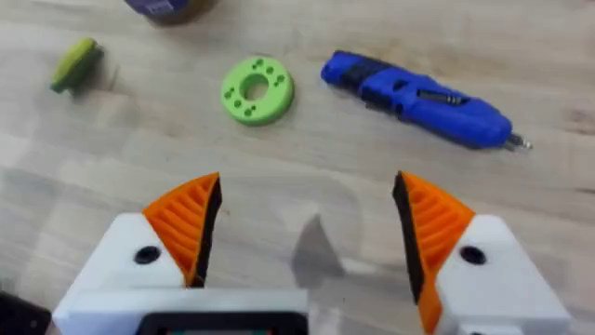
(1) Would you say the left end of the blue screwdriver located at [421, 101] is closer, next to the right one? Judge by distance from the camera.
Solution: no
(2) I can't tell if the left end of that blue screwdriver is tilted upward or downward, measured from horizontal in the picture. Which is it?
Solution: up
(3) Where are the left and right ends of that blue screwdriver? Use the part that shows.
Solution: [326, 59] and [530, 148]
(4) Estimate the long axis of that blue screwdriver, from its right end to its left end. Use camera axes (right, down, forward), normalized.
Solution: [-0.81, -0.48, 0.35]
